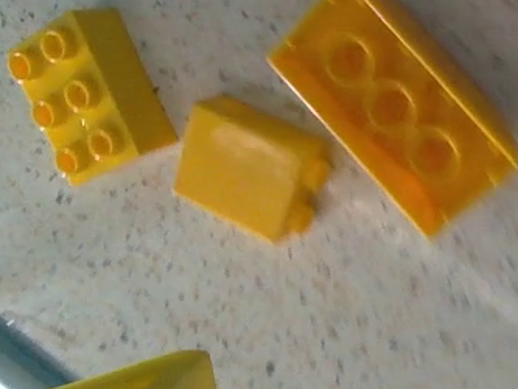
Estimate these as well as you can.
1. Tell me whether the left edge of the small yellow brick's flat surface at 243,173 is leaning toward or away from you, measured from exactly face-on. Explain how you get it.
Normal (right, down, forward): (-0.50, 0.33, -0.80)
Result: Away from me.
